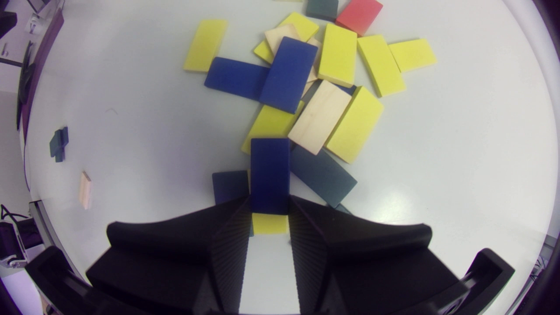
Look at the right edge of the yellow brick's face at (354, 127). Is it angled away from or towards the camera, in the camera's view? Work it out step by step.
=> Normal (right, down, forward): x=0.10, y=0.17, z=-0.98
Result: away from the camera
